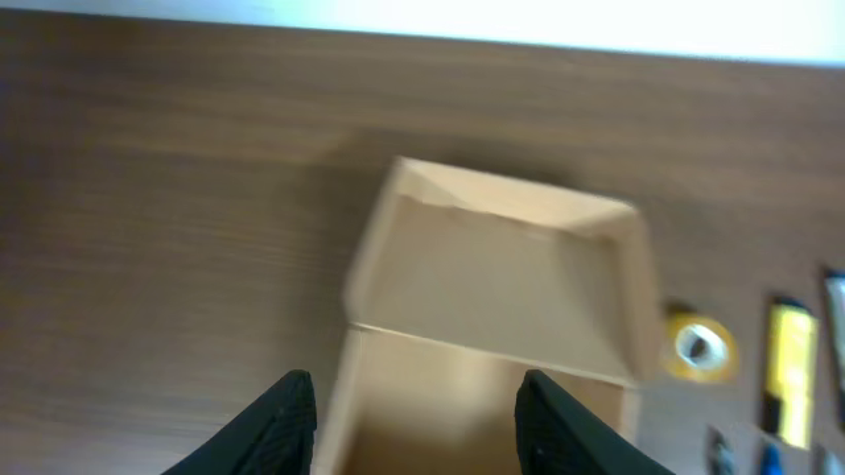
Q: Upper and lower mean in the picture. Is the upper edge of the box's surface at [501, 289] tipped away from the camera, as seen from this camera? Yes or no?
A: Yes.
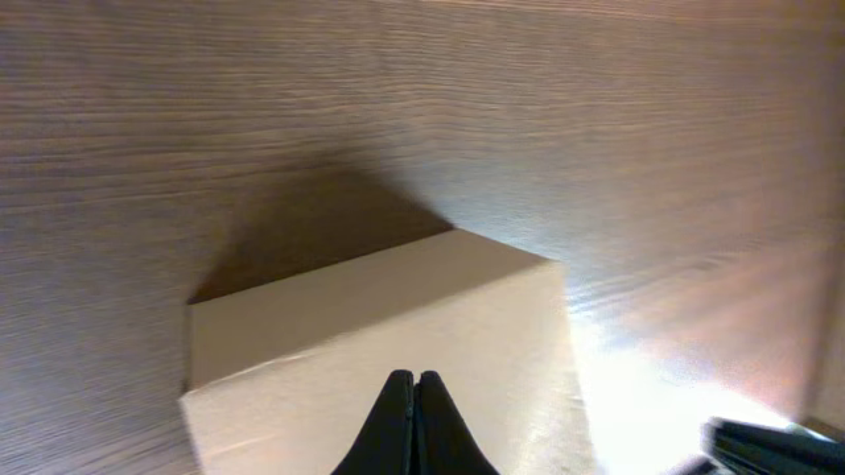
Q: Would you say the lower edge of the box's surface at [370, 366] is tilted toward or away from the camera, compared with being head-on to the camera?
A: Away.
